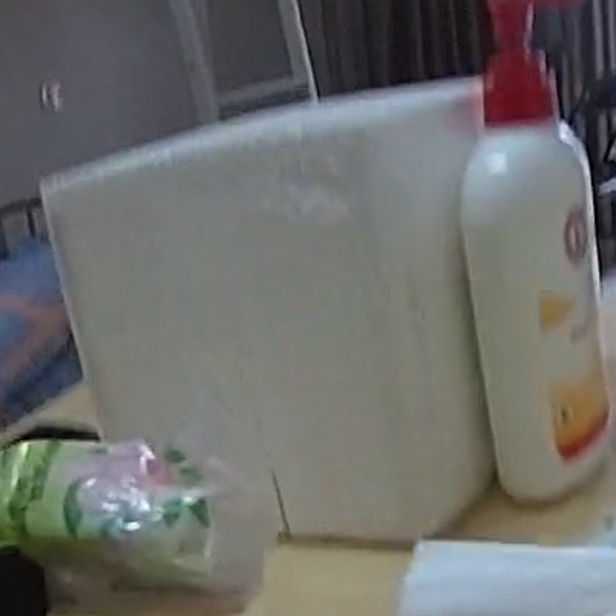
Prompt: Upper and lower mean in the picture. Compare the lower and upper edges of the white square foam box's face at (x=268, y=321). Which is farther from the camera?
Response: Lower

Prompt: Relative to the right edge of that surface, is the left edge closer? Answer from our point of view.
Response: No

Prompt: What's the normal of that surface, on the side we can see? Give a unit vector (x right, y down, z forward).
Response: (-0.52, 0.31, -0.79)

